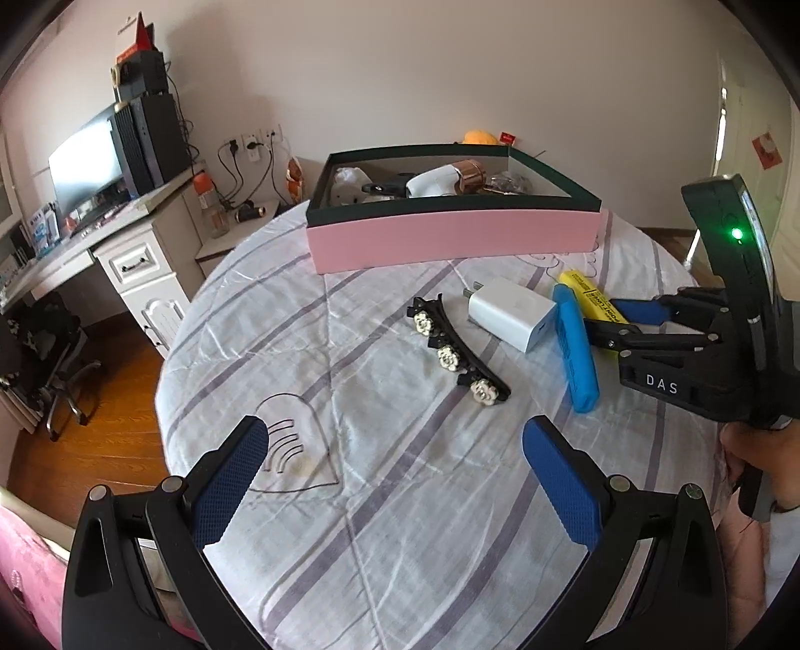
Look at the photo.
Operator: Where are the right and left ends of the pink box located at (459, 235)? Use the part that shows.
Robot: (608, 231) and (309, 254)
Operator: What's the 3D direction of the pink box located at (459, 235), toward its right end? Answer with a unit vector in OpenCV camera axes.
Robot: x=0.99, y=-0.13, z=0.03
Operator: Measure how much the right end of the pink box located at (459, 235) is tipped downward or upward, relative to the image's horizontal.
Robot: 4 deg up.
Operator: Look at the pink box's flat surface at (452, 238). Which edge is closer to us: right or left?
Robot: Left.
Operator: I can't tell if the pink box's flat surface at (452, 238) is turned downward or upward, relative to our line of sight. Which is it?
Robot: Down.
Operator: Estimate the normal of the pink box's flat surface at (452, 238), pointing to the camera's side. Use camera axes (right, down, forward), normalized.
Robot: x=0.11, y=0.66, z=-0.74
